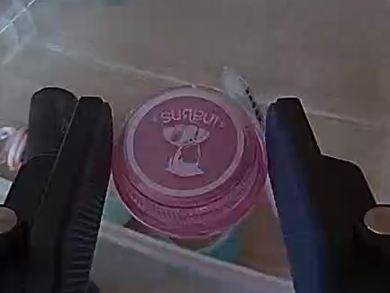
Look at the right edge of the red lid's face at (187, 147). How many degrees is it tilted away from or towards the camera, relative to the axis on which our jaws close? 6° towards
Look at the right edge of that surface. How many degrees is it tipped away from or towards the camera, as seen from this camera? 6° towards
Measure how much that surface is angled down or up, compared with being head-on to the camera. 23° up
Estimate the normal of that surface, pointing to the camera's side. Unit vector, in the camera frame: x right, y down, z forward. [-0.09, -0.39, -0.92]
